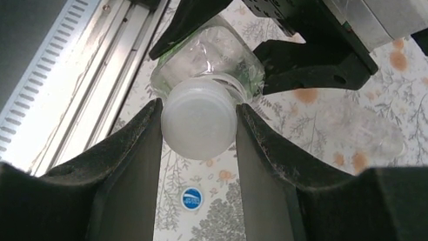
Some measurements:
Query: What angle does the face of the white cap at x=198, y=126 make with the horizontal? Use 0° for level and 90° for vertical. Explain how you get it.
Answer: Normal (right, down, forward): (0.02, 0.46, -0.89)
Up: (0.31, -0.19, -0.93)
Result: 42 deg
